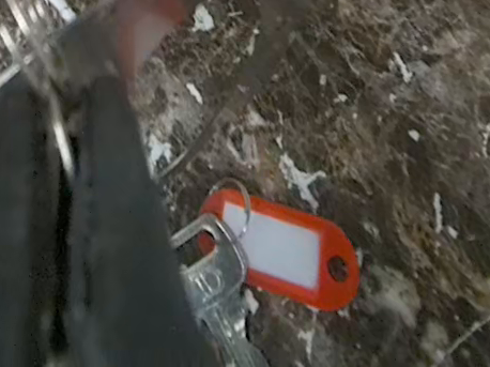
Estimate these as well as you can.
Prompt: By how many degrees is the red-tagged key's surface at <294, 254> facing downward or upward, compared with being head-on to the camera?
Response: 3 degrees up

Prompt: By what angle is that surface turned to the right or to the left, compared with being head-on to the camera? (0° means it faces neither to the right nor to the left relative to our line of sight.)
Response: 8 degrees right

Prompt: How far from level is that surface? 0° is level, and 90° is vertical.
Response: 3 degrees

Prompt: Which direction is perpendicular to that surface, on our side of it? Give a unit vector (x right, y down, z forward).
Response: x=0.10, y=-0.12, z=-0.99

